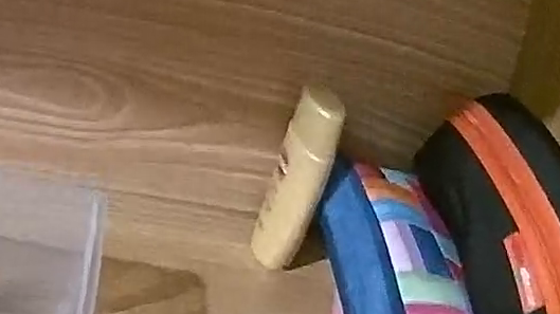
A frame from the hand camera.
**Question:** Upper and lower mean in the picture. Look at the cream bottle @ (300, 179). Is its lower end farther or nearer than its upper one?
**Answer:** Farther.

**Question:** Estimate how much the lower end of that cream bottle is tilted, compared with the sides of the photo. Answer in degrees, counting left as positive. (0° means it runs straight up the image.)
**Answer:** 19

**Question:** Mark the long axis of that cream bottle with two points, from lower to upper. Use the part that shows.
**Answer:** (265, 267) and (328, 89)

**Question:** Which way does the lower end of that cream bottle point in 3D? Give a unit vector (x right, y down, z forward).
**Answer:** x=-0.30, y=0.84, z=0.46

